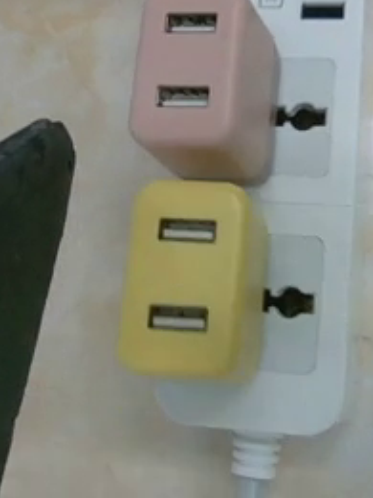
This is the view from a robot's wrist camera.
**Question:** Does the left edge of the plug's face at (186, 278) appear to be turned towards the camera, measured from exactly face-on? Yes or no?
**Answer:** No.

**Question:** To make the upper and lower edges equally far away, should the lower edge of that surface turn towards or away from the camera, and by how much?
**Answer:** Turn it 6 degrees away from the camera.

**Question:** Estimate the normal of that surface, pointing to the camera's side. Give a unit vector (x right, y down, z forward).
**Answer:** [-0.20, -0.14, -0.97]

